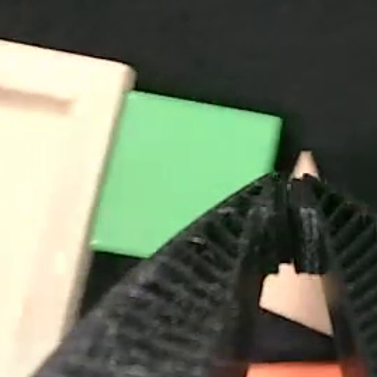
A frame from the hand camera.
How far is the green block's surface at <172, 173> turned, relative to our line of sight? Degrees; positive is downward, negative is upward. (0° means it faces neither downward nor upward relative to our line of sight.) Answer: -4
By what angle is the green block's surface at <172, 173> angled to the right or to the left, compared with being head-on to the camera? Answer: 15° left
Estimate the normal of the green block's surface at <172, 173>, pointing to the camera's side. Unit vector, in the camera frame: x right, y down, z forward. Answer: (-0.24, -0.04, -0.97)
